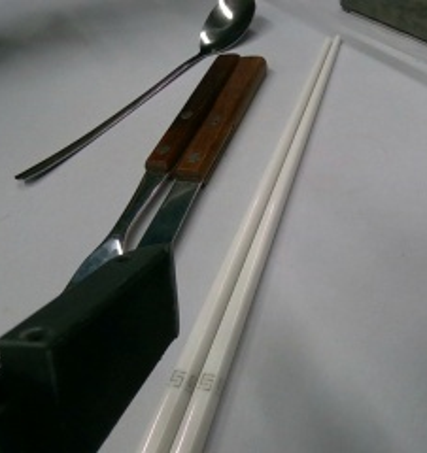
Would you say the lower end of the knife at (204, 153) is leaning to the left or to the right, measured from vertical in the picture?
Left
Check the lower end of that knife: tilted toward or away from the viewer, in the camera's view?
Toward
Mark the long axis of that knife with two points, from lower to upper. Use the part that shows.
(151, 251) and (258, 55)
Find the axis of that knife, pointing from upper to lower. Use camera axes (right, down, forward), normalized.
[-0.36, 0.80, -0.48]
